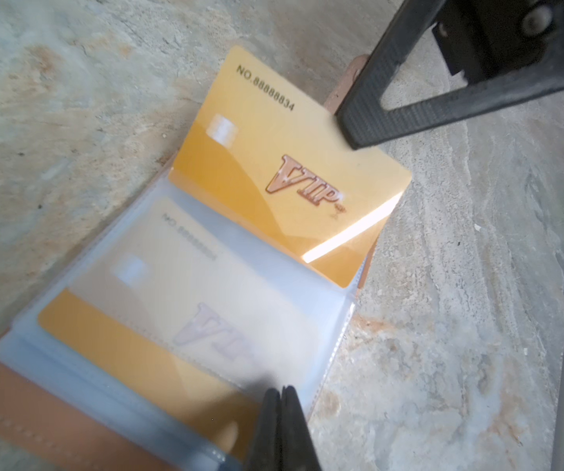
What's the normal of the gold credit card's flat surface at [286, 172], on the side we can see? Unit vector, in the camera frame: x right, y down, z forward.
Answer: x=-0.04, y=0.14, z=-0.99
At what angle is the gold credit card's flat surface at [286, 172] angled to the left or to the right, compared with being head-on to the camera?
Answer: To the left by 2 degrees
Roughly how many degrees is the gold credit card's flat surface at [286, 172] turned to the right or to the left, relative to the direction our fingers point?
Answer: To the left by 4 degrees
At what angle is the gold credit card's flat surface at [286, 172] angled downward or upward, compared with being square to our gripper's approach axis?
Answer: Upward by 15 degrees
